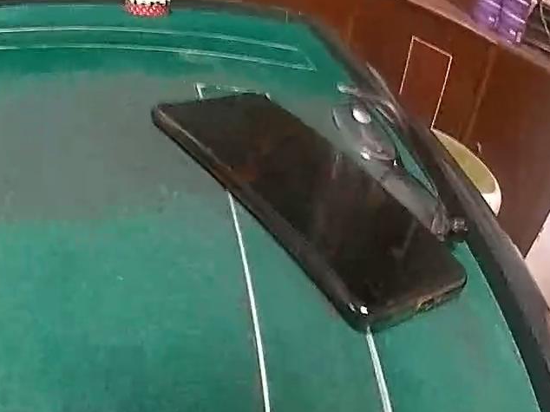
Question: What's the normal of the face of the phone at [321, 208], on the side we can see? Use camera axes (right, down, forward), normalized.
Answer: (0.22, -0.80, -0.56)

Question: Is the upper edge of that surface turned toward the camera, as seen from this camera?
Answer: no

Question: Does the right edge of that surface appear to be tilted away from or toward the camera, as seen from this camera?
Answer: away

